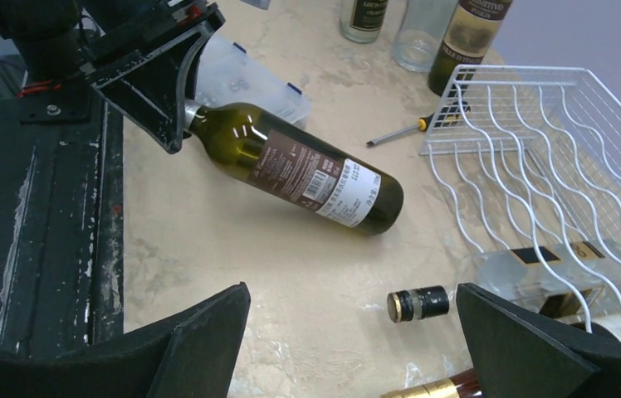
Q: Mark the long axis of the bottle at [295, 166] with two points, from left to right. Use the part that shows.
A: [181, 110] and [397, 217]
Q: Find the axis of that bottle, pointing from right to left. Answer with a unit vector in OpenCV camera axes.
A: x=-0.88, y=-0.41, z=-0.24
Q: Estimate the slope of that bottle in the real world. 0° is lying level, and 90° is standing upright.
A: 21°
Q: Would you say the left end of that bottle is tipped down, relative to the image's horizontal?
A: no
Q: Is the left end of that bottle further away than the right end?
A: no
